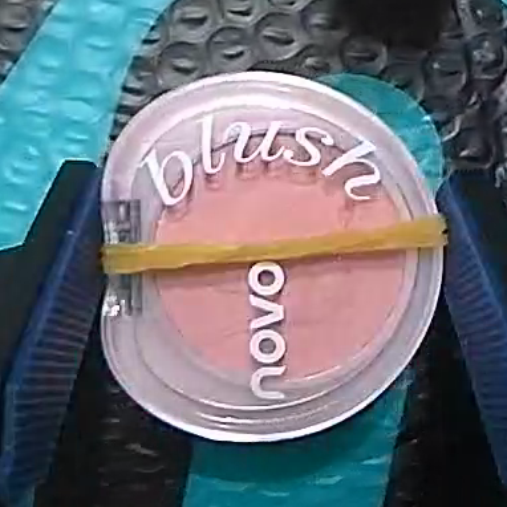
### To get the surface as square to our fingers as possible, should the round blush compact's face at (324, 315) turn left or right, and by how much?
0 deg.

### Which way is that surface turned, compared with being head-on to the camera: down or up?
Down.

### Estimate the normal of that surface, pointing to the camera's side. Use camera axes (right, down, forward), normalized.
(0.01, 0.08, -1.00)

